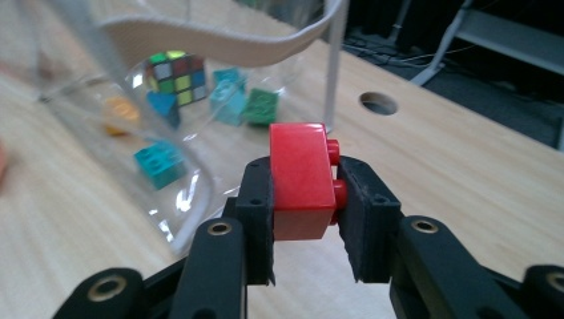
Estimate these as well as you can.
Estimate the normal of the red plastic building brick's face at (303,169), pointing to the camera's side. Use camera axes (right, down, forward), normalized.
(-0.02, -0.52, -0.86)
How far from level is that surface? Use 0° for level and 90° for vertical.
14 deg
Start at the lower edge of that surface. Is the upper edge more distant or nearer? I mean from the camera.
More distant
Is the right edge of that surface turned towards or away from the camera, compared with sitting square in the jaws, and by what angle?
2 deg towards the camera
